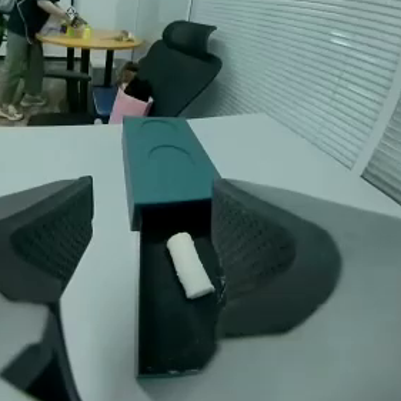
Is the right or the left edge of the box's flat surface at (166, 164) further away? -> Right.
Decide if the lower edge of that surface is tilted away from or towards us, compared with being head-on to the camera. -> Towards.
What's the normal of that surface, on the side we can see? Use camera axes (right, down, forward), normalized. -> (0.25, -0.64, -0.72)
